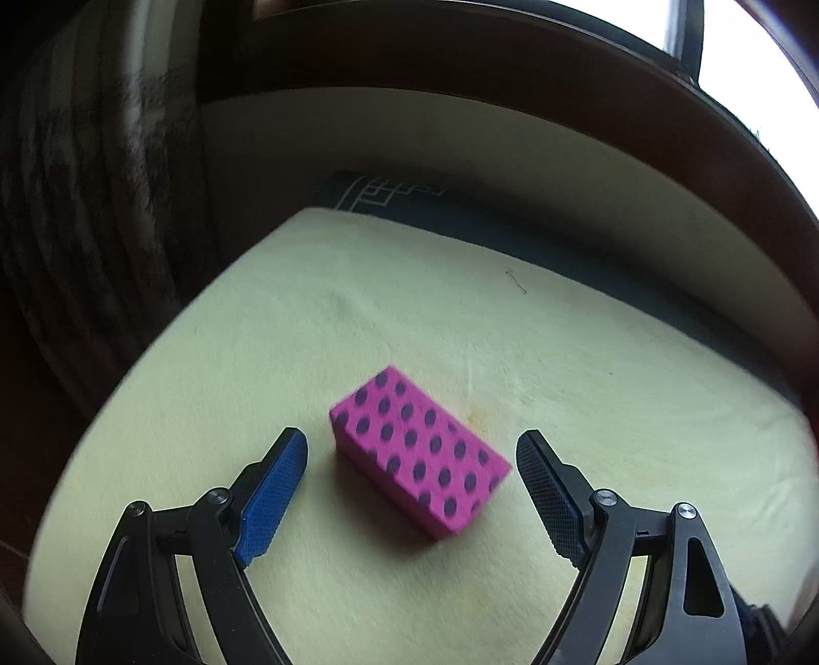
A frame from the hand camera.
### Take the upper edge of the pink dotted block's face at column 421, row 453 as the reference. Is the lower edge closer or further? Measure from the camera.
closer

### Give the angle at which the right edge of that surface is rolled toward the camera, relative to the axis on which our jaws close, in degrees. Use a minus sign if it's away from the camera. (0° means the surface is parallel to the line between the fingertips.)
-3

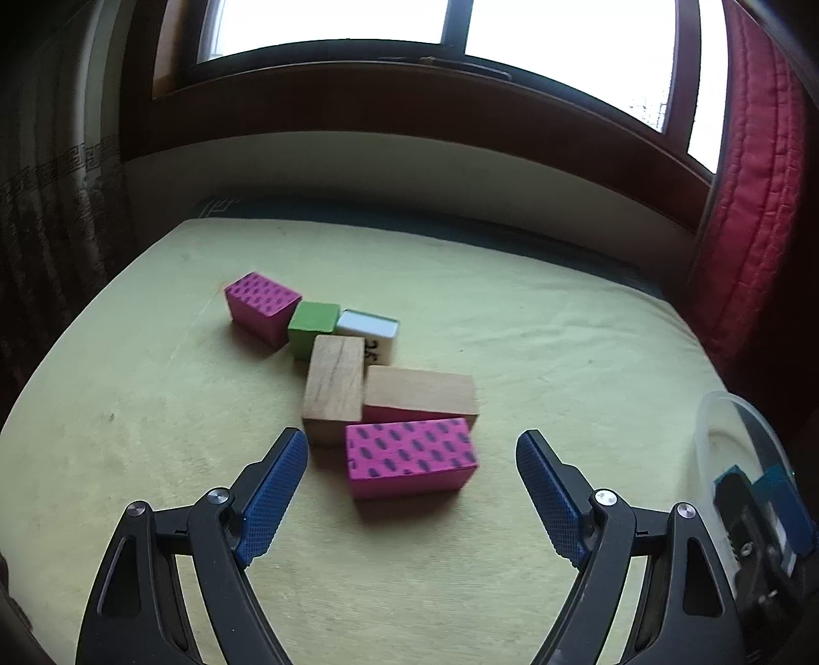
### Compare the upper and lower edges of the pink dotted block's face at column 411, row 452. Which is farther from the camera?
upper

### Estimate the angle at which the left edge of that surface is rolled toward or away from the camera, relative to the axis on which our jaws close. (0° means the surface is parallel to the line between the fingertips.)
toward by 7 degrees

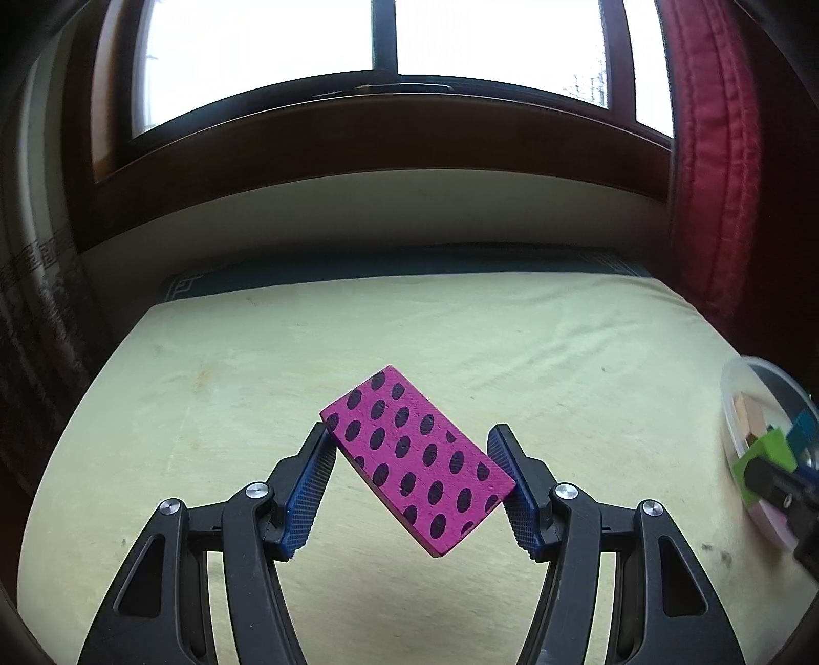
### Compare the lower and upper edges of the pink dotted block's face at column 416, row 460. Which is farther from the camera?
upper

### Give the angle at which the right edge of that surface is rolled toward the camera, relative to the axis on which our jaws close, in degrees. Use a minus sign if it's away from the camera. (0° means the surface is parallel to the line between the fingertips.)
5

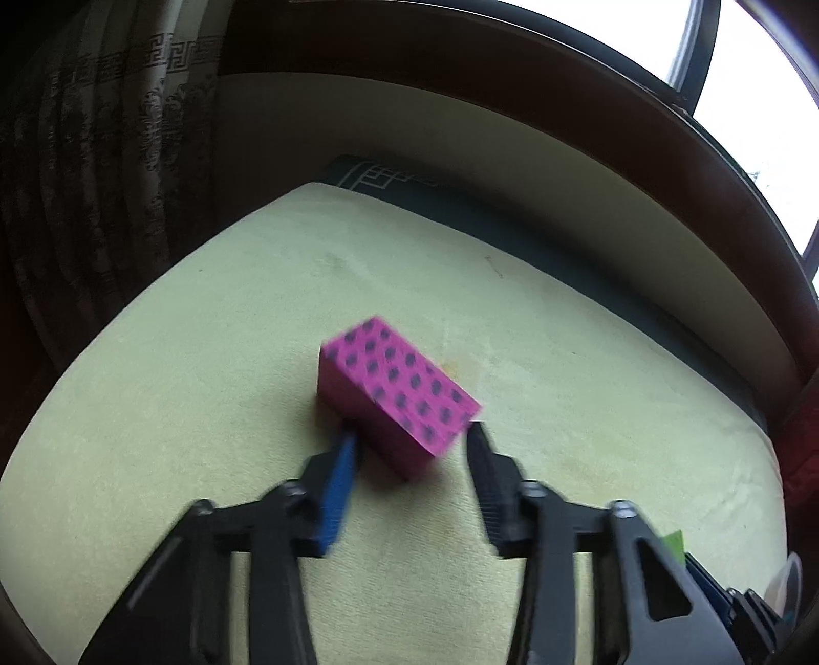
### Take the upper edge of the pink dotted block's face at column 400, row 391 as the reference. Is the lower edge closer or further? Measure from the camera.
closer

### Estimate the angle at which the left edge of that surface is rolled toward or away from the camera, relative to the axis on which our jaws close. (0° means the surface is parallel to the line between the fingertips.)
toward by 14 degrees

